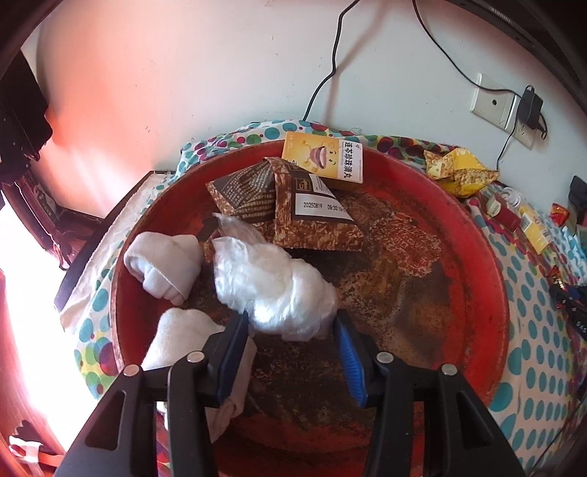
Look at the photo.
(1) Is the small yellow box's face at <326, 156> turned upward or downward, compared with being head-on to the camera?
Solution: Up
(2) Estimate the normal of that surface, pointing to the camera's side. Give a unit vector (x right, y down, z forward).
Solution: [0.04, -0.12, -0.99]
